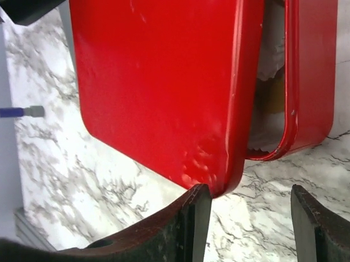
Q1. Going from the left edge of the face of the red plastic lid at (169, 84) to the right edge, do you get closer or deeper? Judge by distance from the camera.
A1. Closer.

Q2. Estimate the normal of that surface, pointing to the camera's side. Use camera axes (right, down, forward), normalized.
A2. x=-0.80, y=0.13, z=-0.59

